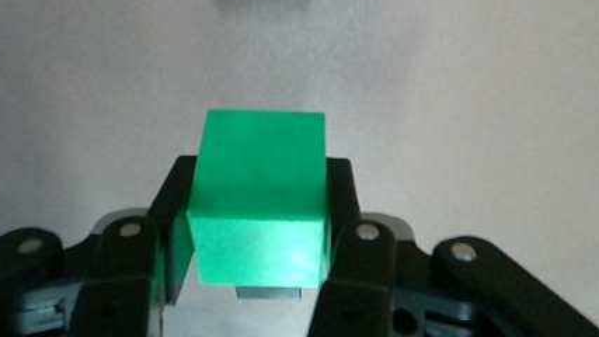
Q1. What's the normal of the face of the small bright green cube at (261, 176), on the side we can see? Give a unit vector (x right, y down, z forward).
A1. [-0.04, -0.64, -0.77]

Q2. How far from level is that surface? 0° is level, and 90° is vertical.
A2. 85°

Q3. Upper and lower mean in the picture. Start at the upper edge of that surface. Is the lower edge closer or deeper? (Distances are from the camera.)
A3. closer

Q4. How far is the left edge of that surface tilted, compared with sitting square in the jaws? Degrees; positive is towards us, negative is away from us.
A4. -2

